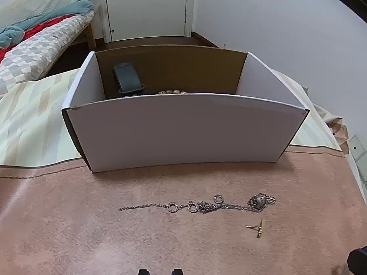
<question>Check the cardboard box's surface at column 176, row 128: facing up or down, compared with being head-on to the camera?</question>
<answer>Down</answer>
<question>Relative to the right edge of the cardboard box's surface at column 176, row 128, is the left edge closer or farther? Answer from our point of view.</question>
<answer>Closer</answer>
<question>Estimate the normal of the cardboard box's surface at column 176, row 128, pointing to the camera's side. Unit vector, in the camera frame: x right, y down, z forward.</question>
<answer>(0.18, 0.69, -0.70)</answer>
